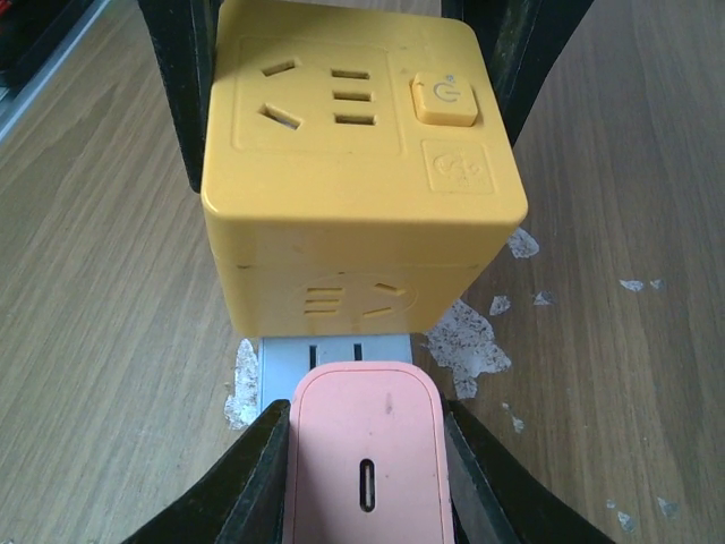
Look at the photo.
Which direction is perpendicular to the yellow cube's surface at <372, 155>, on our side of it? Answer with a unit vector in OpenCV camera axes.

(0.15, -0.45, -0.88)

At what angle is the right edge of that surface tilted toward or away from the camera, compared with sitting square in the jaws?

away from the camera by 9°

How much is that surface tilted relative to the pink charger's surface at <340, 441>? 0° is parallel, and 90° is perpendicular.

8°

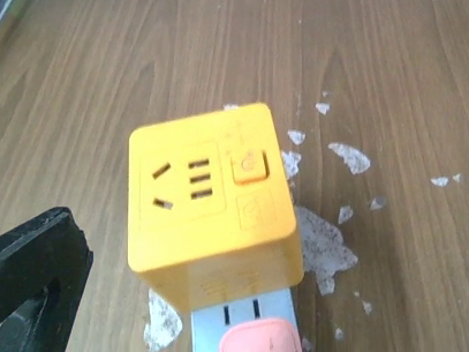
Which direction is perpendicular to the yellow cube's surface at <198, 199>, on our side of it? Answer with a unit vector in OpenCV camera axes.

(-0.16, -0.46, -0.87)

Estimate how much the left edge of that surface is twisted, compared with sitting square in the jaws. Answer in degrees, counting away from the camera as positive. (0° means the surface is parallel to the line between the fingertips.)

2

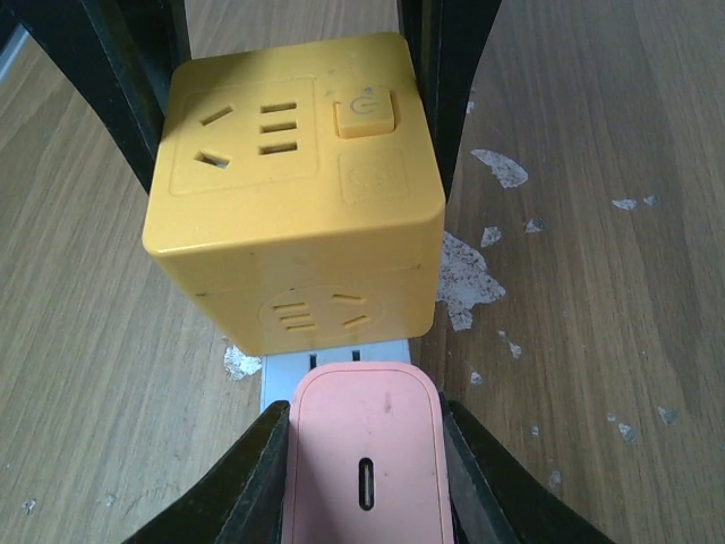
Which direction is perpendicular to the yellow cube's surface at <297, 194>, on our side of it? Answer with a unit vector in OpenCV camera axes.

(-0.09, -0.46, -0.88)

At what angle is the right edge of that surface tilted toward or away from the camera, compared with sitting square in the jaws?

toward the camera by 4°

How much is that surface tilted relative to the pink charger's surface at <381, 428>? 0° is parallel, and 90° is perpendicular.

4°

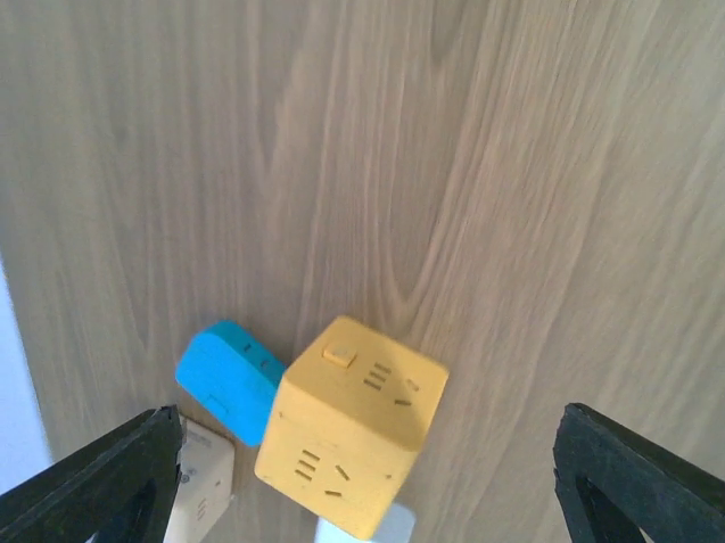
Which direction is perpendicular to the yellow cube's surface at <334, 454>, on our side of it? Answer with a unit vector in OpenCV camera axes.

(-0.35, 0.34, -0.87)

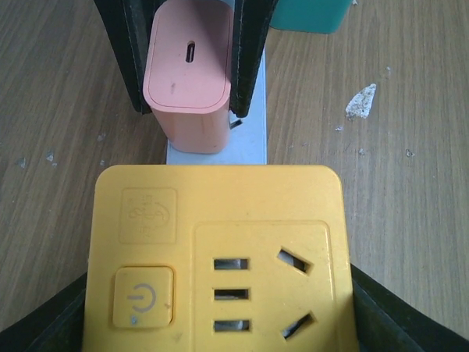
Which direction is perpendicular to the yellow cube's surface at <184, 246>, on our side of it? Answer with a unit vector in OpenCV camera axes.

(0.09, -0.26, -0.96)

